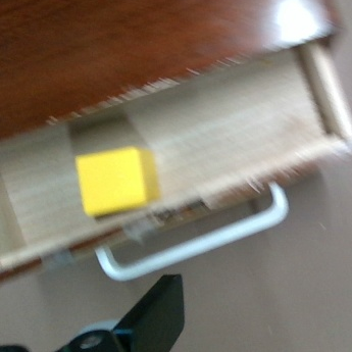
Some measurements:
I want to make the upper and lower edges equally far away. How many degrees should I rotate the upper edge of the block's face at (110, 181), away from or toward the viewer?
turn it toward the viewer by 4 degrees
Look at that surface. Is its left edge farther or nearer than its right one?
farther
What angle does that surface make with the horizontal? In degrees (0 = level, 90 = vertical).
5 degrees
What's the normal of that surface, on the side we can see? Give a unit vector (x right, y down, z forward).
[-0.16, -0.08, -0.98]
